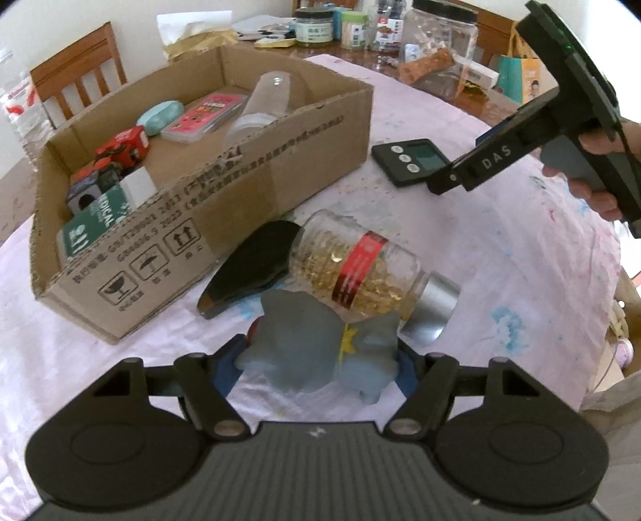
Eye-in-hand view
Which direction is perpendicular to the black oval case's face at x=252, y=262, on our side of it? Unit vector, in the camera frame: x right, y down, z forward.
(0.03, -0.51, -0.86)
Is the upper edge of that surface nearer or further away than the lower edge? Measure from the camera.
Further away
